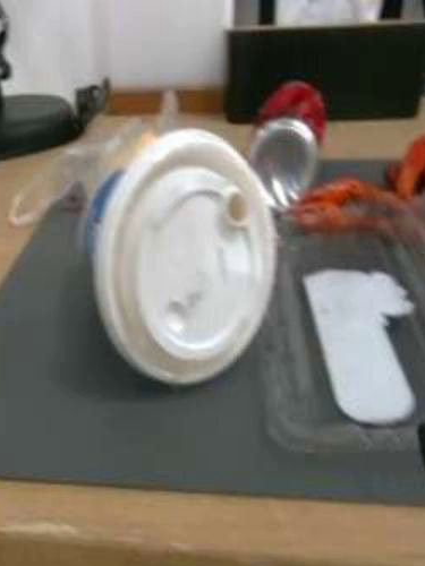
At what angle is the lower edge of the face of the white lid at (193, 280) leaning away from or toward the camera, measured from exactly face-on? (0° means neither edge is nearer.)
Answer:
9° away from the camera
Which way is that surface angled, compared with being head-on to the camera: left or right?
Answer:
right
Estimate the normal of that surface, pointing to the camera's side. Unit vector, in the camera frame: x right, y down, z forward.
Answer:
(0.40, 0.15, -0.90)
